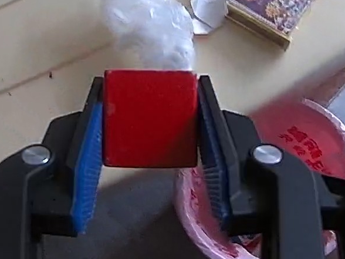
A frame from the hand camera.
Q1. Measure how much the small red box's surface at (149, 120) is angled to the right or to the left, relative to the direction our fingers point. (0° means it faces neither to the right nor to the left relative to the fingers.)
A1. 4° left

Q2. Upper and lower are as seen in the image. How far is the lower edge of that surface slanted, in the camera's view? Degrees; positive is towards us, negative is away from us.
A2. -4

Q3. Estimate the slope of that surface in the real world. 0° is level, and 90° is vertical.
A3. 22°

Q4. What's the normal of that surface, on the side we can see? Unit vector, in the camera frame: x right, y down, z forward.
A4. [0.01, 0.10, -1.00]

